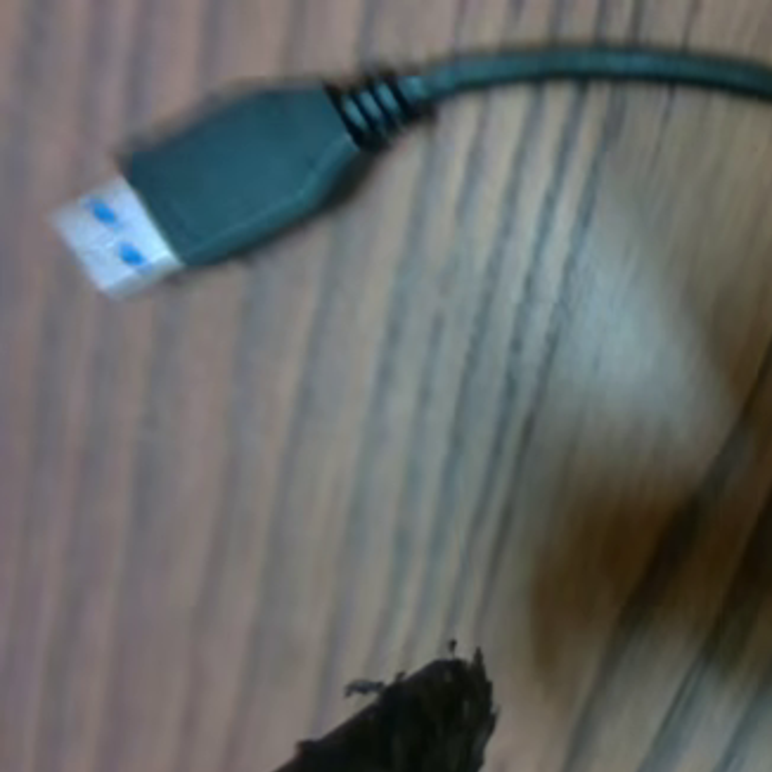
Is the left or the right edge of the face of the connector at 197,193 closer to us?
Right.
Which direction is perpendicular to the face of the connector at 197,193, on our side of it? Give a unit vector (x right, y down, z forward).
x=-0.43, y=0.11, z=-0.90
